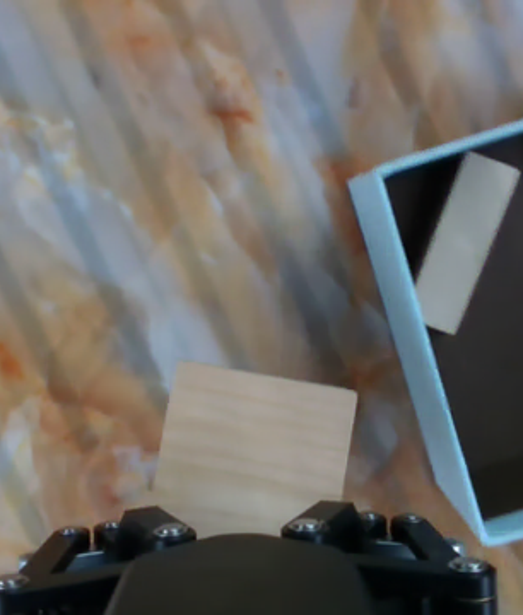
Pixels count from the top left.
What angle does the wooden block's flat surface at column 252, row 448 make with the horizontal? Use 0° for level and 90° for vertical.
22 deg
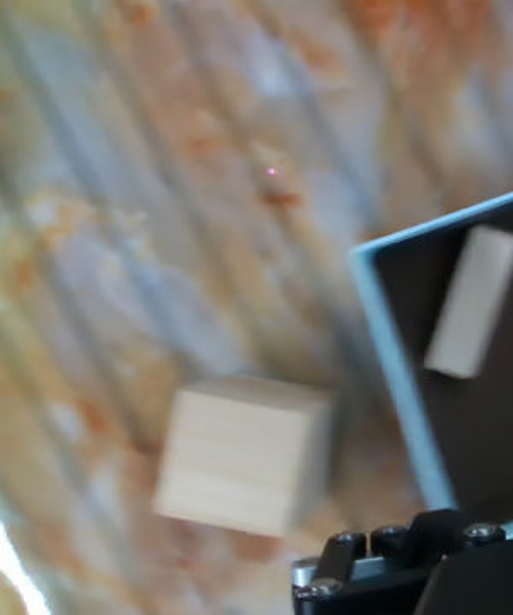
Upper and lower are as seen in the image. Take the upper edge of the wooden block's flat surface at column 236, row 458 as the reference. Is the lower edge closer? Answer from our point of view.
No
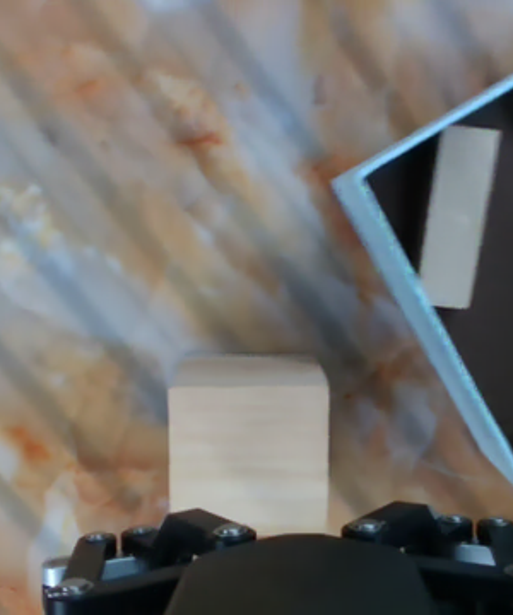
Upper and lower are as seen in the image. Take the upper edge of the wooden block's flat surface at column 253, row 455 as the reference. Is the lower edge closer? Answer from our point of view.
No
